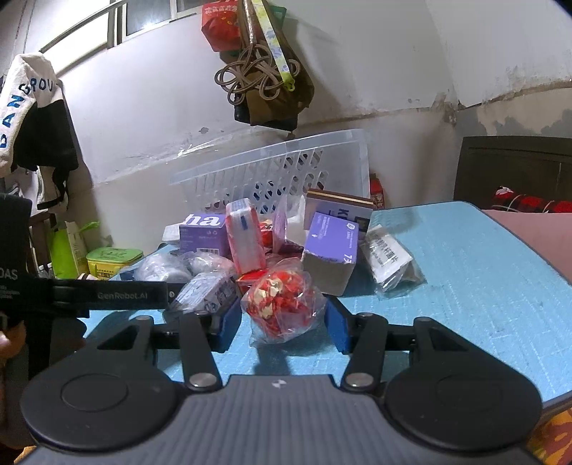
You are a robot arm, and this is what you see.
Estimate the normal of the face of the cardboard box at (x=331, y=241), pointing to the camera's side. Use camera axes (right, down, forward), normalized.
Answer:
x=0.08, y=-0.77, z=-0.63
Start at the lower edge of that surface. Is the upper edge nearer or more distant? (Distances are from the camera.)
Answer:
More distant.
